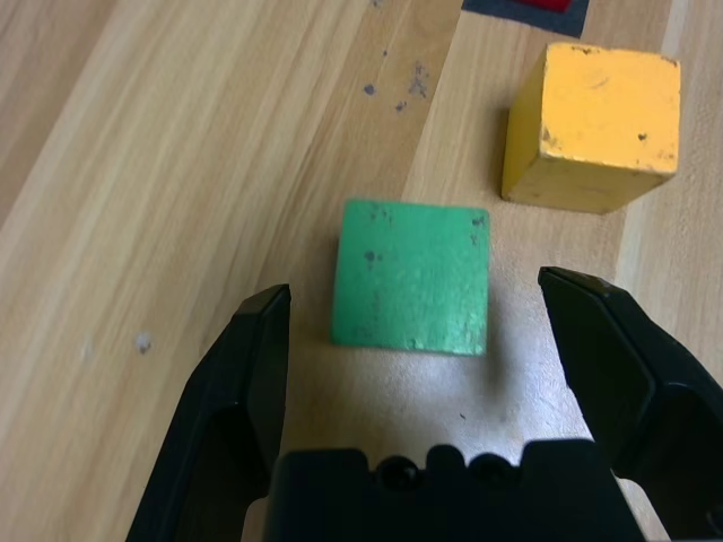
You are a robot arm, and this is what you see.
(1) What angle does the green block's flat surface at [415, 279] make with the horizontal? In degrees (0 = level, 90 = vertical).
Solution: 1 degree.
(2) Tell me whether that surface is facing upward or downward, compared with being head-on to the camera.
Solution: Up.
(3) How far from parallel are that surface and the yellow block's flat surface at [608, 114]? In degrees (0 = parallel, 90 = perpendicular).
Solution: 1 degree.
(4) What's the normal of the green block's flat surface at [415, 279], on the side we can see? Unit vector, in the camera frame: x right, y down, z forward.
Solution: (-0.03, -0.19, -0.98)
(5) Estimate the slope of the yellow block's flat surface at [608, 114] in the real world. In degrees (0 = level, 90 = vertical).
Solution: 0 degrees.
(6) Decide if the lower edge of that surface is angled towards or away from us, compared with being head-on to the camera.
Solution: Towards.
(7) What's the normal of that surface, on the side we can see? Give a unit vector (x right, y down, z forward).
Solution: (-0.02, -0.20, -0.98)
